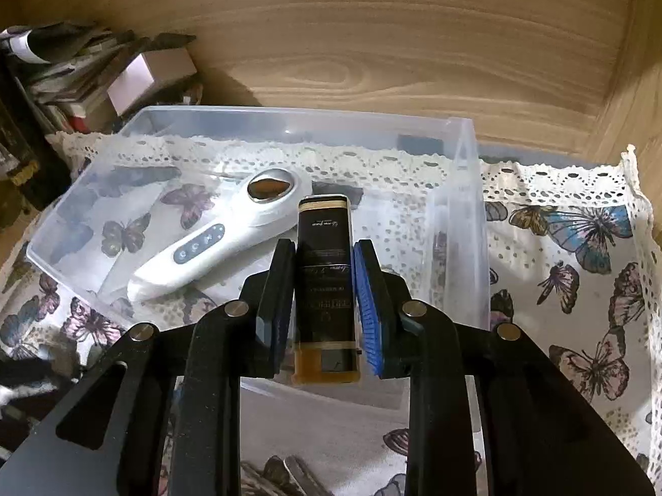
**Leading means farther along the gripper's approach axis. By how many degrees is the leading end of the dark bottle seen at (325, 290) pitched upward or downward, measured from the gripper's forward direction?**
36° upward

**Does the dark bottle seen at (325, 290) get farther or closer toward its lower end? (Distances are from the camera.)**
closer

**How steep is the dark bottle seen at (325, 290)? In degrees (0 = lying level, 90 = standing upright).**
5°

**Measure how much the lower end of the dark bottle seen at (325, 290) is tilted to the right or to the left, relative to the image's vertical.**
0°

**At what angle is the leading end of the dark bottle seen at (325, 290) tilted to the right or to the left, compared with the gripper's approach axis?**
0°

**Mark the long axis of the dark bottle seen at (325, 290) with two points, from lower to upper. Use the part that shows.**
(325, 384) and (324, 194)

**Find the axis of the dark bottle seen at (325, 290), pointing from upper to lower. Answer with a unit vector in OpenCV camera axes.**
(0.02, 0.90, -0.44)

